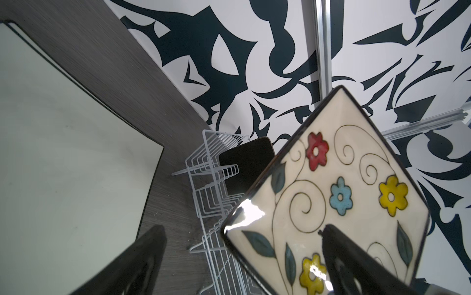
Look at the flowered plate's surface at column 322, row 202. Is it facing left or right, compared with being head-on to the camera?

Right.

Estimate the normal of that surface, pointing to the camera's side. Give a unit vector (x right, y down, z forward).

x=0.33, y=-0.18, z=-0.93

